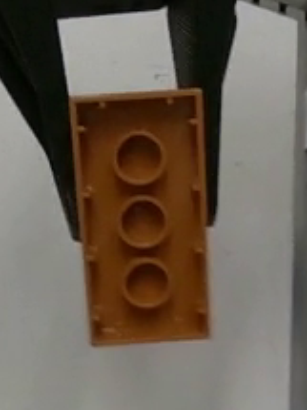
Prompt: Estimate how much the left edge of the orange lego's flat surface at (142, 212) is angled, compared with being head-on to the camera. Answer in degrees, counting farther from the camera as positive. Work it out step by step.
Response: Normal (right, down, forward): (0.05, 0.18, -0.98)
Result: -2

